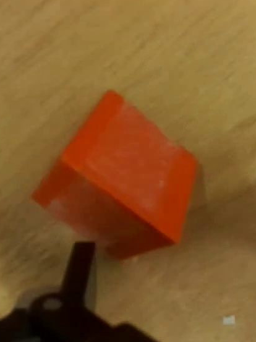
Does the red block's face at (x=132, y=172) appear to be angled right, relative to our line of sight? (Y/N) Y
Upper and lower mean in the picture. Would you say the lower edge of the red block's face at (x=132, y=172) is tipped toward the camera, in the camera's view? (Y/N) Y
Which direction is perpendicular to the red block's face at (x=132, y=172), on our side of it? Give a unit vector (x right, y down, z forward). [0.51, -0.56, -0.66]
